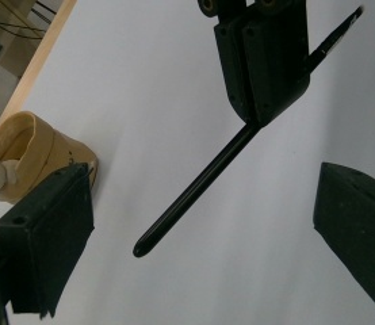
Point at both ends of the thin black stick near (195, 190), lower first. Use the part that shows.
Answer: (135, 256) and (255, 124)
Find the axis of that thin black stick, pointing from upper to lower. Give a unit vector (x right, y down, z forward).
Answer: x=-0.66, y=0.70, z=-0.28
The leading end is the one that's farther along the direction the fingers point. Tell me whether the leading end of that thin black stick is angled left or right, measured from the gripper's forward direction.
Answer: right
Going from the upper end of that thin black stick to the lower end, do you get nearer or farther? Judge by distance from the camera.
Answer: nearer
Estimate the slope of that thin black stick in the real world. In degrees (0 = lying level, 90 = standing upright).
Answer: 14 deg
